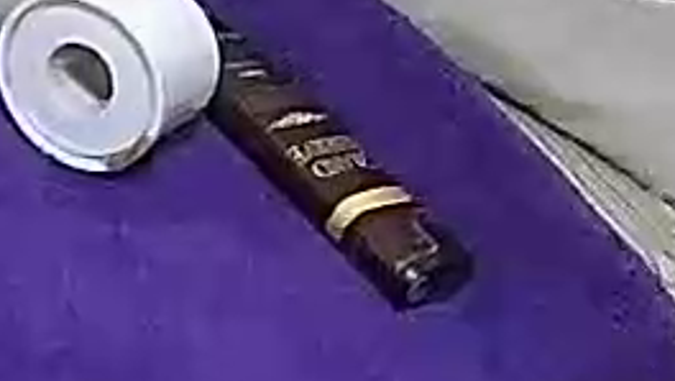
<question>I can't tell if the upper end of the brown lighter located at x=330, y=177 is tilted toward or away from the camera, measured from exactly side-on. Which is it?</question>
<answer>Away from the camera</answer>
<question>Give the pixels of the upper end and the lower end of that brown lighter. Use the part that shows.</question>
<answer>x=209, y=58 and x=444, y=302</answer>
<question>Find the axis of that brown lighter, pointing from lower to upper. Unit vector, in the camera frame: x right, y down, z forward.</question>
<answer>(-0.65, -0.65, 0.40)</answer>
